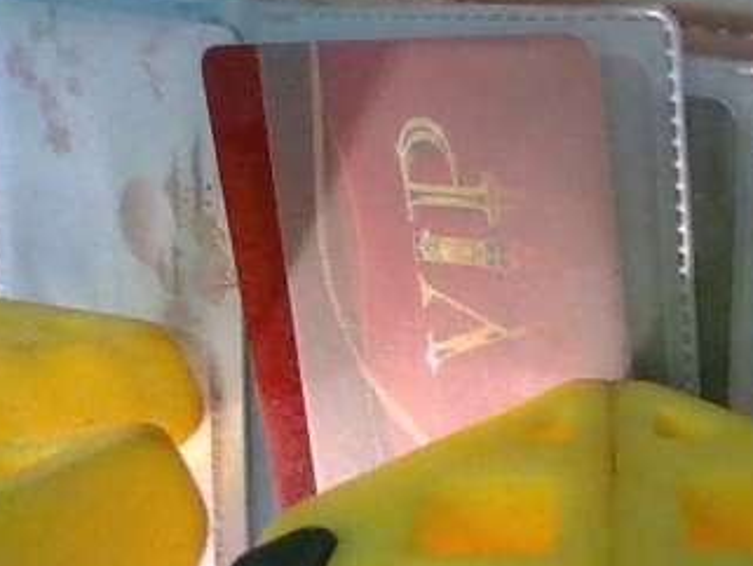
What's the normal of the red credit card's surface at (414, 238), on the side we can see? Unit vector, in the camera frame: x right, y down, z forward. [-0.63, 0.34, -0.70]
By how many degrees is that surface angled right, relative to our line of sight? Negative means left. -39
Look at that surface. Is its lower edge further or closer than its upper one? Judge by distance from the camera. further
